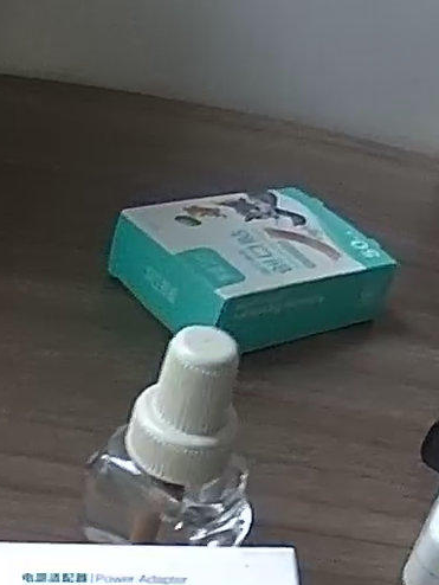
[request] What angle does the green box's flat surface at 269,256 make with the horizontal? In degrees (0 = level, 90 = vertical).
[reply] 1 degree
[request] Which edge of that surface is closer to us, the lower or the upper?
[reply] Lower
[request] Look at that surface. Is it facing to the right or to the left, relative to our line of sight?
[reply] Right
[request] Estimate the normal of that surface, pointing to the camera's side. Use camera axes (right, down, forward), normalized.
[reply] x=0.23, y=-0.82, z=-0.52
